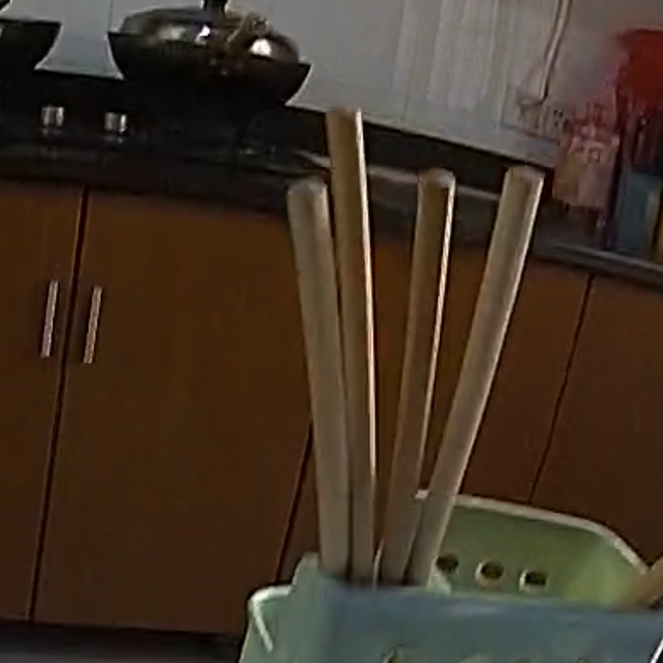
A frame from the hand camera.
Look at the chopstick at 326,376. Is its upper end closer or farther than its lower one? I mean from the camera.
closer

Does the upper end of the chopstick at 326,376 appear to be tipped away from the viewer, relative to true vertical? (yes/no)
no

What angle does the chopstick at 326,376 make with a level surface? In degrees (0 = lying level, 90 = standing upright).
60 deg

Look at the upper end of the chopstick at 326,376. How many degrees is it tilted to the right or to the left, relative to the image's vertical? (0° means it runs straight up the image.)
left by 3 deg

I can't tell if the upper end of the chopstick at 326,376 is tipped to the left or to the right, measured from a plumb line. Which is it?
left

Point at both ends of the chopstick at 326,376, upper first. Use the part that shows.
311,177 and 332,577

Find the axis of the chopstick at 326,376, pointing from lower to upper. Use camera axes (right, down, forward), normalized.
x=-0.03, y=-0.78, z=-0.62

